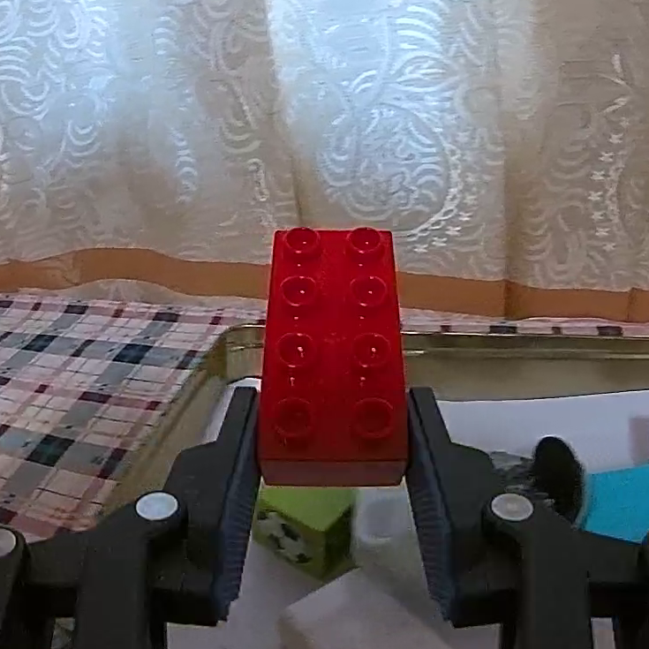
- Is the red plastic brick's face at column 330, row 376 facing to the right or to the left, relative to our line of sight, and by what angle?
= Right by 1 deg
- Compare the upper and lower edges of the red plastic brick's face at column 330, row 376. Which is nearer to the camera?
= Lower
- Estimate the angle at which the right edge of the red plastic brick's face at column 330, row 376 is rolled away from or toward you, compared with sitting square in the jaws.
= Away by 1 deg
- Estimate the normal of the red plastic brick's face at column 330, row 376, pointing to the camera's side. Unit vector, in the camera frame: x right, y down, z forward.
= x=0.01, y=-0.58, z=-0.81
